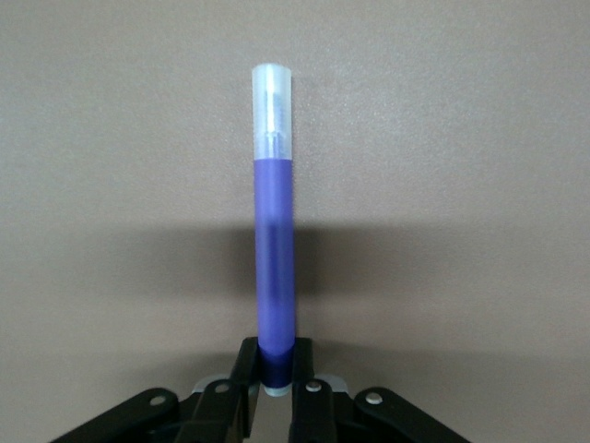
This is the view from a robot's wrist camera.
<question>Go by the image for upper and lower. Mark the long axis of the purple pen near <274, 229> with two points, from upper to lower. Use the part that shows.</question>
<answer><271, 64> and <277, 395></answer>
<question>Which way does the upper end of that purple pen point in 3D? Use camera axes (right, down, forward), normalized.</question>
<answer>(-0.01, -1.00, -0.08)</answer>
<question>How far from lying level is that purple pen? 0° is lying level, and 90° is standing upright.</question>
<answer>1°</answer>
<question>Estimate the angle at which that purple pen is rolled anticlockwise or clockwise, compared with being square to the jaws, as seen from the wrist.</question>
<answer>0°</answer>
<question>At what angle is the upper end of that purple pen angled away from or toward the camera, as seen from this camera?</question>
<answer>toward the camera by 7°</answer>
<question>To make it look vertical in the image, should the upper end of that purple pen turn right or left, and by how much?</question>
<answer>turn it right by 1°</answer>
